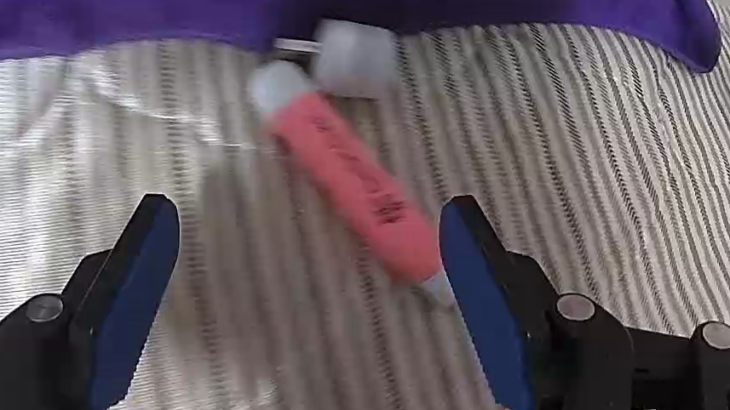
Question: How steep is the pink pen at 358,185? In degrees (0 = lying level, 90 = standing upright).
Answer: 3 deg

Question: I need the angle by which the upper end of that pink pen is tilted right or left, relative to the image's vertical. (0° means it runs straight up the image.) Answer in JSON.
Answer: {"direction": "left", "degrees": 39}

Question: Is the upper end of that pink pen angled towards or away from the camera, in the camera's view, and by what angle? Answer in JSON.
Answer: {"direction": "towards", "degrees": 1}

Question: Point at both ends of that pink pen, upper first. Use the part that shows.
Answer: 263,65 and 454,302

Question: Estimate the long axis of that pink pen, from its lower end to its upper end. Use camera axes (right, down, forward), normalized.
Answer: [-0.62, -0.78, -0.05]

